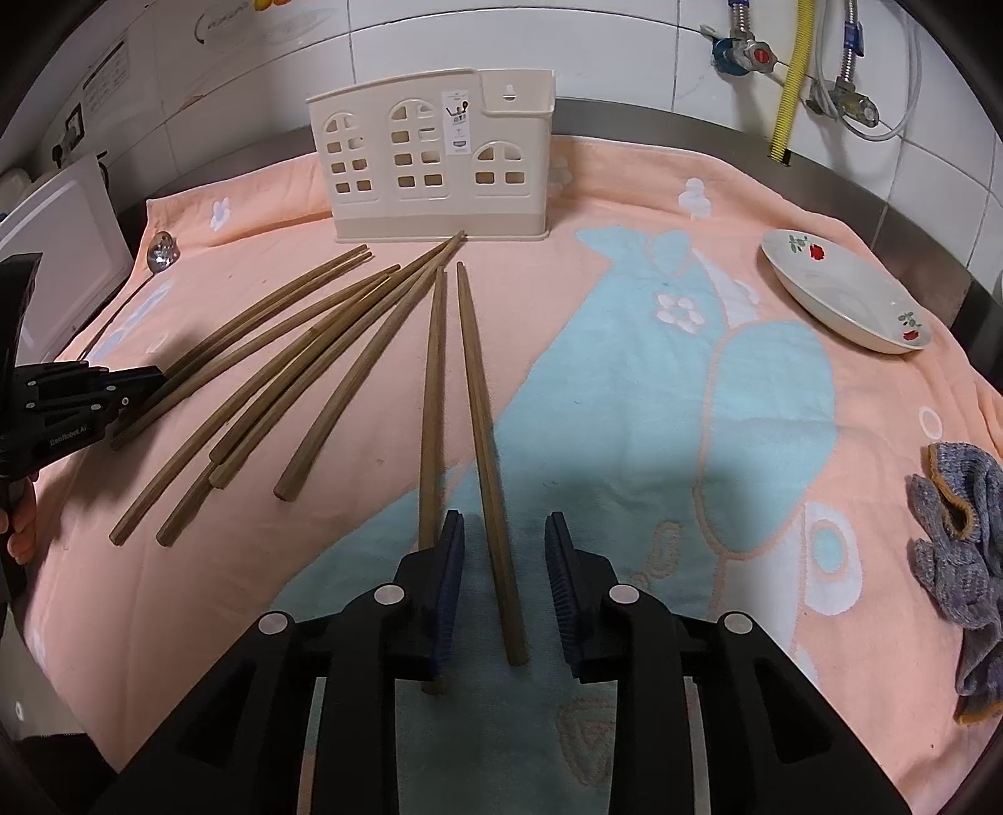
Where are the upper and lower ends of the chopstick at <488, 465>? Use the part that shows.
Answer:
<461, 262> and <517, 666>
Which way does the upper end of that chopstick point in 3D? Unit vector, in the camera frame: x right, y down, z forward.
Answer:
(-0.14, -0.74, 0.66)
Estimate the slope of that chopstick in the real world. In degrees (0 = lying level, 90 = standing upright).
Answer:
0 degrees
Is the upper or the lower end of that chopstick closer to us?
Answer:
lower
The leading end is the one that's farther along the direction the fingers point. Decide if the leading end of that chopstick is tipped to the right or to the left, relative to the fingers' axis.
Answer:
left
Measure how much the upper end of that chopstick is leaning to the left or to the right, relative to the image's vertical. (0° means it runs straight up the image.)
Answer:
8 degrees left
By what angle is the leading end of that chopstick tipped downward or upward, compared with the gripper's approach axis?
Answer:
36 degrees up
